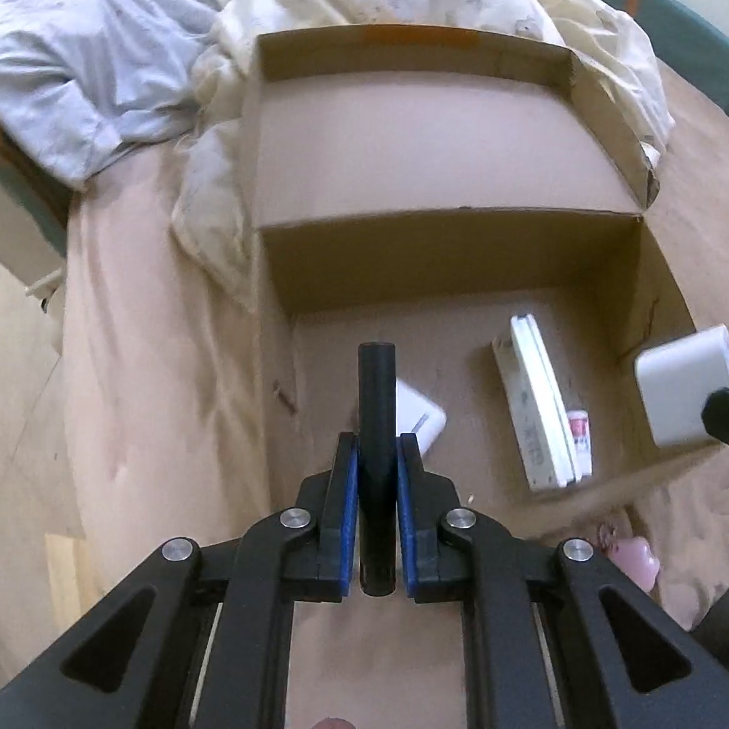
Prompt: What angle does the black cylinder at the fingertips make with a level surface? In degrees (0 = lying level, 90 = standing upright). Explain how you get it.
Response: Ends: upper (377, 342); lower (377, 596)
Axis, lower to upper (right, down, forward): x=0.00, y=-1.00, z=0.04
Up: x=-0.01, y=-0.33, z=-0.94
Result: 17°

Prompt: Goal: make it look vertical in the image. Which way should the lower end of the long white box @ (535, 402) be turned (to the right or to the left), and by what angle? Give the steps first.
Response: Ends: lower (555, 490); upper (511, 316)
Result: turn it 14° to the left

